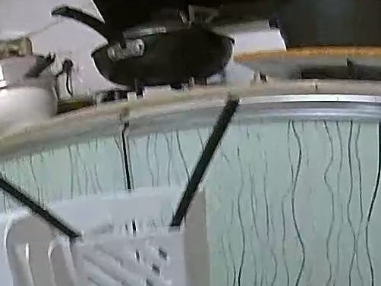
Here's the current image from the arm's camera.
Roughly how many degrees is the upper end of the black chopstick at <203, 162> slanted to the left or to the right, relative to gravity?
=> 27° to the right
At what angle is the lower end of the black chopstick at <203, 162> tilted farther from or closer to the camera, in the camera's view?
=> 18° farther from the camera
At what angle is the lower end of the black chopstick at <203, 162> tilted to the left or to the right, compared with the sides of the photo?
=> 25° to the left
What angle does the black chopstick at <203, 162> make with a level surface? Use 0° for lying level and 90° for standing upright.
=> 59°
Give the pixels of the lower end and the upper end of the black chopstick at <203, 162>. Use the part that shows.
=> <173, 229> and <235, 97>
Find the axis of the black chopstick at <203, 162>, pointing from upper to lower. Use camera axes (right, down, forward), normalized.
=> x=-0.36, y=0.89, z=0.28
